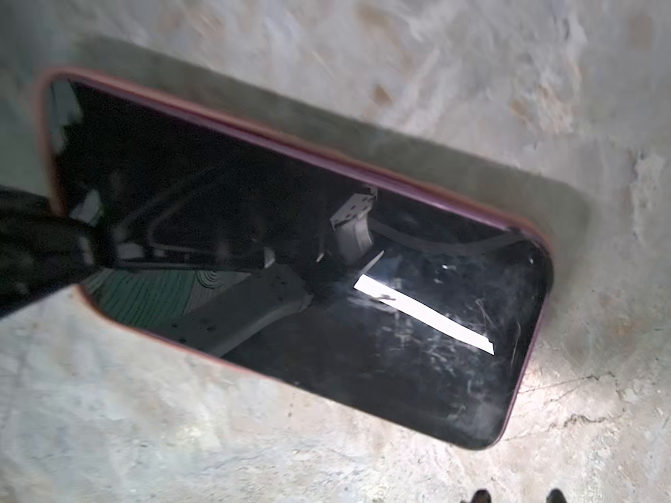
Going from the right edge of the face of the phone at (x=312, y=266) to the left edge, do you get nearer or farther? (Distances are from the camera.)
Farther
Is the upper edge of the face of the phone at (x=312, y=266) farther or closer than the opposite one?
Closer
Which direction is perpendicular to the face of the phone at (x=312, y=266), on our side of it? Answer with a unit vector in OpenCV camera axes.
x=-0.54, y=0.23, z=-0.81
